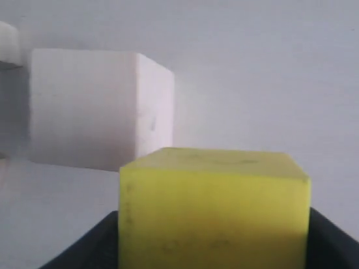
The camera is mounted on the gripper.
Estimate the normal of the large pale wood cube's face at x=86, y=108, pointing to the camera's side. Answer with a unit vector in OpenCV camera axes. x=-0.27, y=0.05, z=-0.96
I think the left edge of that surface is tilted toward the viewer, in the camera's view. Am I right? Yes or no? No.
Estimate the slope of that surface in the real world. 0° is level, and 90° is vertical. 1 degree.
